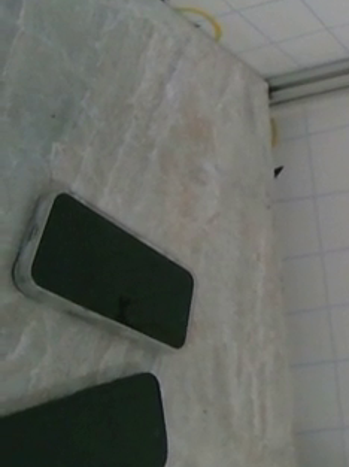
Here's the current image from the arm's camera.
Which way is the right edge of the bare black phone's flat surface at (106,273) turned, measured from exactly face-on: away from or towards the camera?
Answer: Away from the camera
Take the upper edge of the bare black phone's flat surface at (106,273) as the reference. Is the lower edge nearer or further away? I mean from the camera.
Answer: Nearer
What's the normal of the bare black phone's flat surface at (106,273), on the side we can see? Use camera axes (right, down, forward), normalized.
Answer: x=0.79, y=-0.19, z=-0.58
